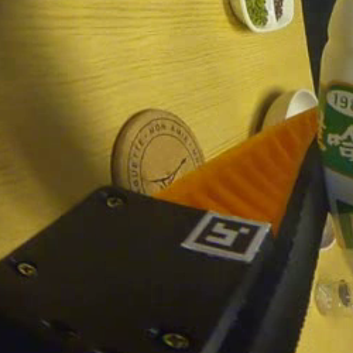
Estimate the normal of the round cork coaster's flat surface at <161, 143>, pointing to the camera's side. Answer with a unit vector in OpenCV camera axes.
[0.81, -0.07, -0.58]
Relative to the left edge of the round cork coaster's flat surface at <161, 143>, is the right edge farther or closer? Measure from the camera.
Farther.
